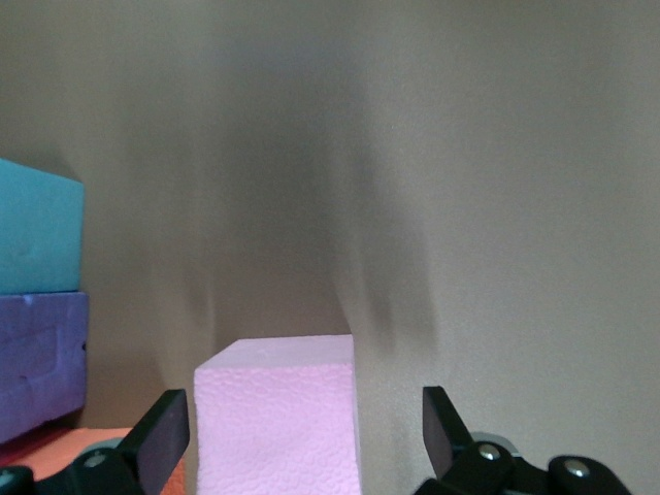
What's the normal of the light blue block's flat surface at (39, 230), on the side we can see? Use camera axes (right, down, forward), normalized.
(1.00, -0.03, -0.07)
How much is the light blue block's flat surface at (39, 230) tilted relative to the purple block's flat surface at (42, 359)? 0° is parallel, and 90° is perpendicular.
0 degrees
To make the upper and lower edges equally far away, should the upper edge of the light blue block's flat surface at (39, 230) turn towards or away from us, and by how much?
turn it towards us by 4 degrees
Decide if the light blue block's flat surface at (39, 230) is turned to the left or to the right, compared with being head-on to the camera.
right
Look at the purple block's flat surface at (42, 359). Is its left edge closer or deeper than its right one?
closer
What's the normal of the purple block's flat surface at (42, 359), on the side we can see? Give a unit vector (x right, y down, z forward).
(1.00, -0.02, -0.08)
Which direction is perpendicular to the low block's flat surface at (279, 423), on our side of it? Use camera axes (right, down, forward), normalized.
(-0.05, -0.11, -0.99)
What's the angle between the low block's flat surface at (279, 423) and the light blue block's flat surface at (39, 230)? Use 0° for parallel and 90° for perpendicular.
89 degrees
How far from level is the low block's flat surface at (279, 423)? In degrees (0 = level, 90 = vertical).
2 degrees
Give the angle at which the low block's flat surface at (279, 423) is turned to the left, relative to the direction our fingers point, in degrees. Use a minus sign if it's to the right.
3
